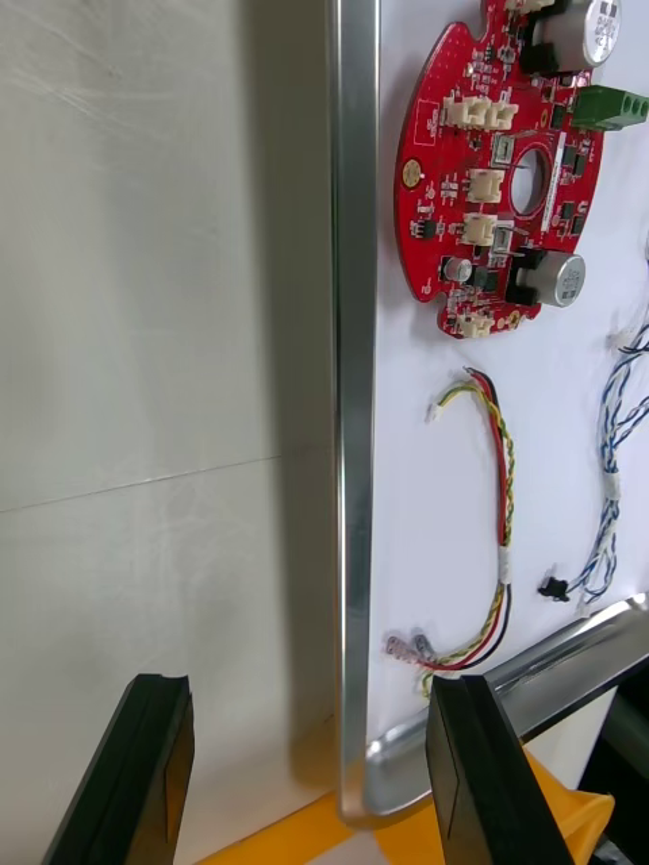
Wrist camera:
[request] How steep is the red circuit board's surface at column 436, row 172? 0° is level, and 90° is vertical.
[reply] 2°.
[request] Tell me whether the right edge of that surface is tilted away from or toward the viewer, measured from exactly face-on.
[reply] Away.
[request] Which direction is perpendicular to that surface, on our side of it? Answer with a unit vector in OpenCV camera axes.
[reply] x=0.49, y=0.37, z=-0.79
